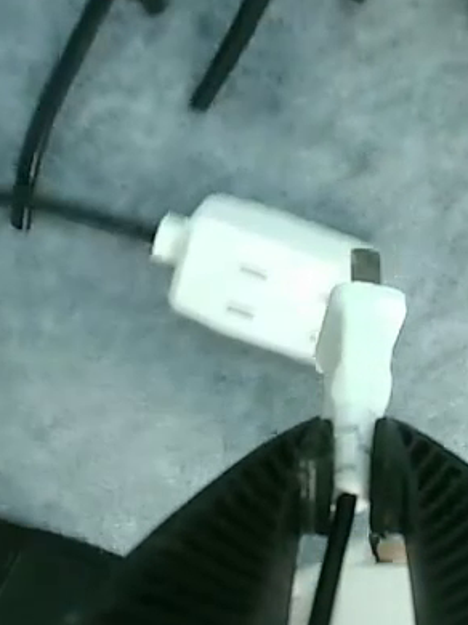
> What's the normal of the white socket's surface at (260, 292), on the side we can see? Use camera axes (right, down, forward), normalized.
x=-0.24, y=0.47, z=-0.85
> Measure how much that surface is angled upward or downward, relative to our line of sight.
27° down
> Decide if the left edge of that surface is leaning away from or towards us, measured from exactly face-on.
Away
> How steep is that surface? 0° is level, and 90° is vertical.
5°
